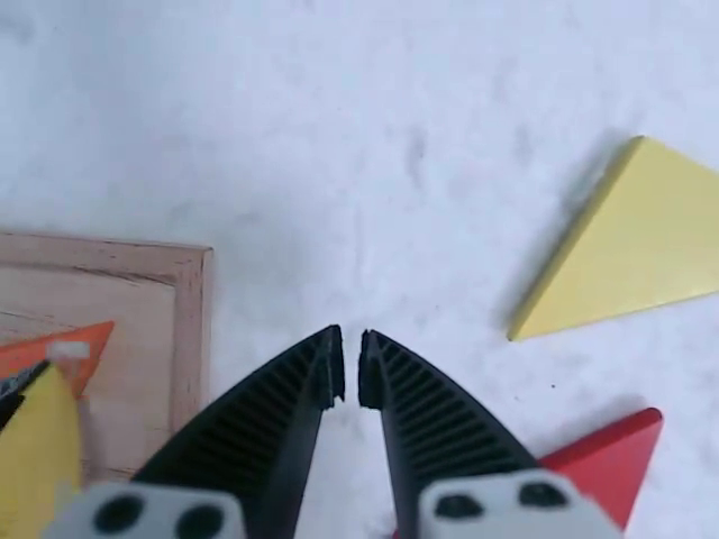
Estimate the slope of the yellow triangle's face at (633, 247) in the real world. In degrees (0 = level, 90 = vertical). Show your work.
Normal (right, down, forward): (-0.10, 0.20, -0.97)
Up: (-0.13, 0.17, -0.98)
Result: 3°
